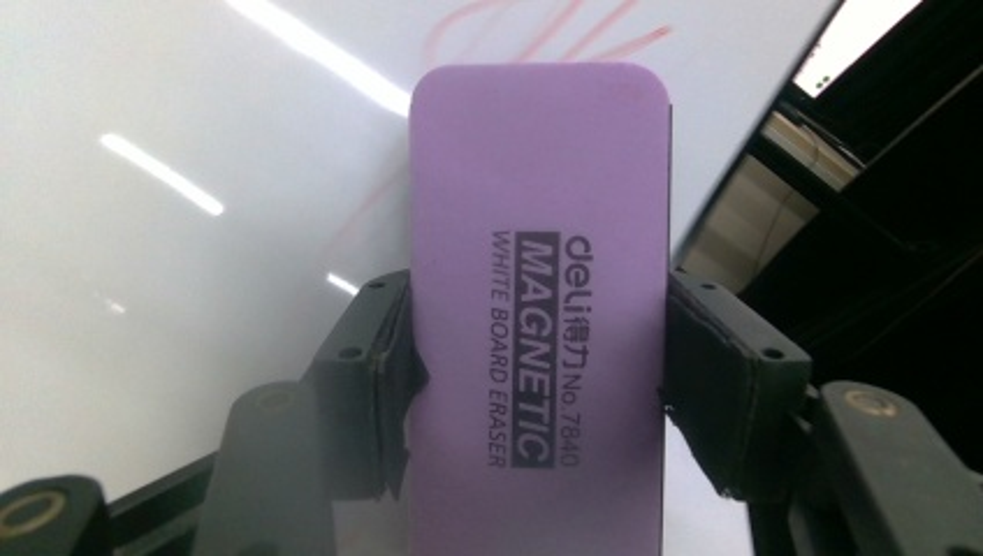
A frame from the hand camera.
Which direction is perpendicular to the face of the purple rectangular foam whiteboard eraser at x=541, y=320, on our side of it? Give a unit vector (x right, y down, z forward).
(-0.02, 0.08, -1.00)
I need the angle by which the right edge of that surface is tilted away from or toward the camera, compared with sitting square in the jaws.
2° toward the camera
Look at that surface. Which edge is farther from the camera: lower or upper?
the lower edge
